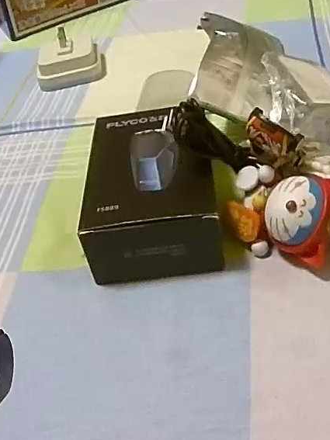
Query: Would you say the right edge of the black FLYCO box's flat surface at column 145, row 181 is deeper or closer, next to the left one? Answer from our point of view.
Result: Closer.
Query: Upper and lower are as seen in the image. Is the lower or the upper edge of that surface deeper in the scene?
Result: Upper.
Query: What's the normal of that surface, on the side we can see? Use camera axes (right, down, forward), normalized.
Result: [-0.16, -0.75, -0.65]
